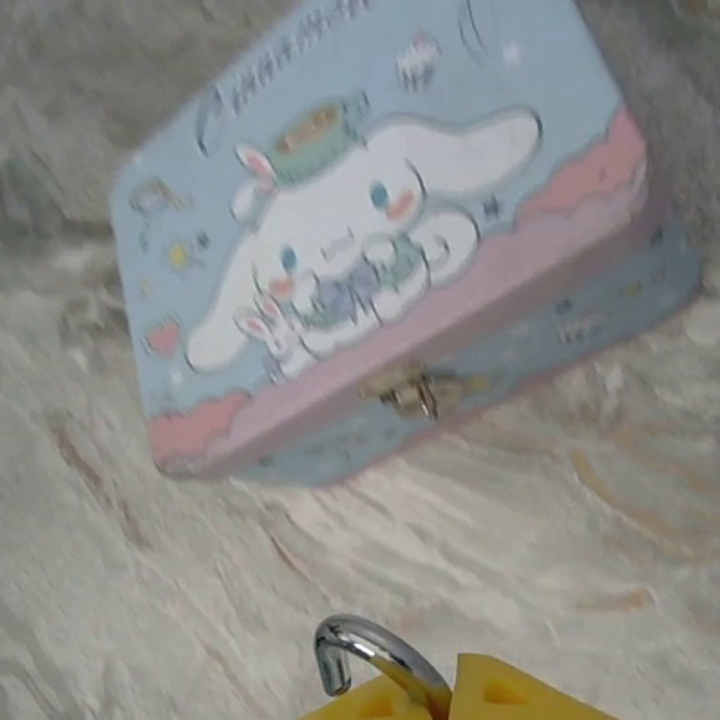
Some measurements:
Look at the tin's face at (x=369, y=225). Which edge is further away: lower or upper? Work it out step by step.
Normal (right, down, forward): x=-0.59, y=-0.22, z=-0.78
Result: The upper edge

